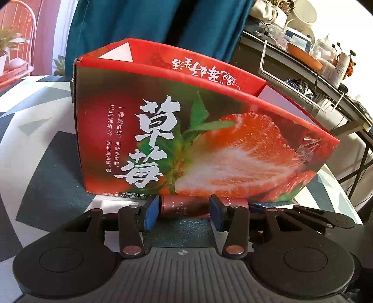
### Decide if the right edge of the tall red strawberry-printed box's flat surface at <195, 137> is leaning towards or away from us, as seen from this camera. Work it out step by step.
Normal (right, down, forward): (0.16, 0.63, -0.76)
Result: Away

